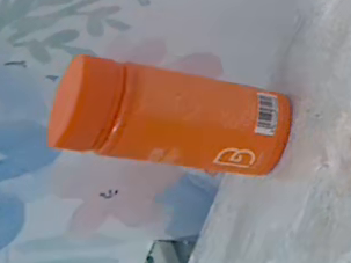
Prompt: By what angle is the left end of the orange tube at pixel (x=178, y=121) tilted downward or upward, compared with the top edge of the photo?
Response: up by 11 deg

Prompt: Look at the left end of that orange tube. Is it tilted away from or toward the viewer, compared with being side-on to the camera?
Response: toward

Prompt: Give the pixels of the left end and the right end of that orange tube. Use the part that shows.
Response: (x=53, y=98) and (x=286, y=142)

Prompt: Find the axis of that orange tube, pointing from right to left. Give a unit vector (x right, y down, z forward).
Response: (-0.94, -0.24, -0.25)

